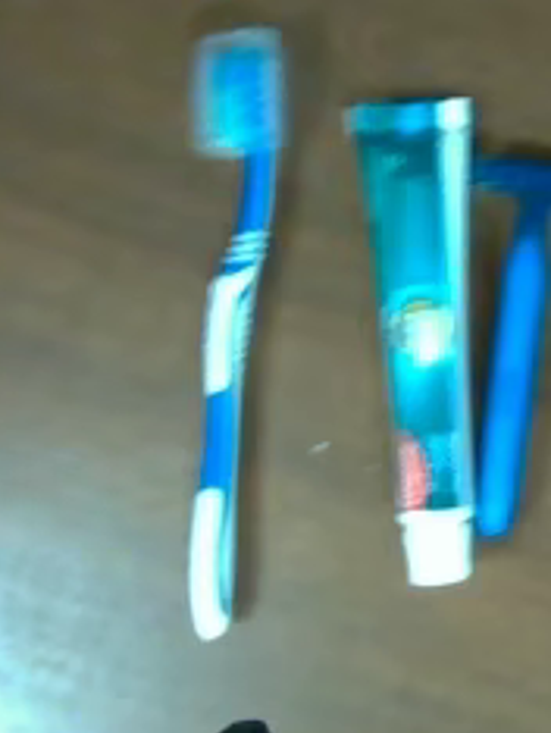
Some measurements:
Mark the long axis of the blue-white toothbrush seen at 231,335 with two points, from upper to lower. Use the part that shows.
259,27 and 205,637
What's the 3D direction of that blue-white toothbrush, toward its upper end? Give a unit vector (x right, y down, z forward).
[0.10, -0.99, -0.10]
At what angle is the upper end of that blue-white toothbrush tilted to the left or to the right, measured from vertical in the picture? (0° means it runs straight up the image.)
Right by 5 degrees.
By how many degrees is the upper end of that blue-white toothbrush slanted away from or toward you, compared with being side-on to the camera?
Toward by 5 degrees.
